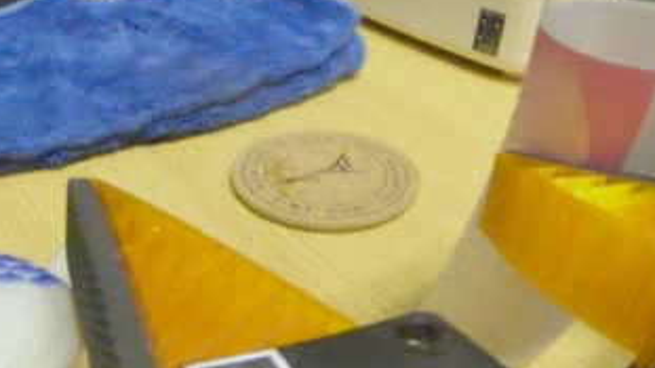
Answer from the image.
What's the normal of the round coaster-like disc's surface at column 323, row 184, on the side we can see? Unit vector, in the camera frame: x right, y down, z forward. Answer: x=0.17, y=-0.80, z=-0.58
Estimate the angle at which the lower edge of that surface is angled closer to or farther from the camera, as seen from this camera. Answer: Closer by 54°
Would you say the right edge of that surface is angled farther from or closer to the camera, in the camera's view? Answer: Farther
